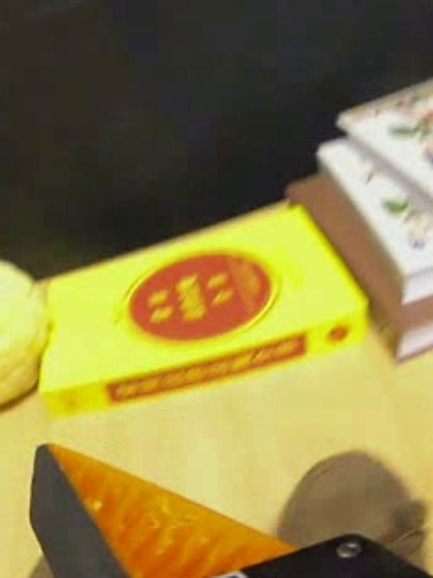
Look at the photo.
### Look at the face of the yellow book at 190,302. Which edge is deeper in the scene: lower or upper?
upper

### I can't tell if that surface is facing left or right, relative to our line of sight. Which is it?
left

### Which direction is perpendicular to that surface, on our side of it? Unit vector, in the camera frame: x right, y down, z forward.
[-0.17, -0.76, -0.63]

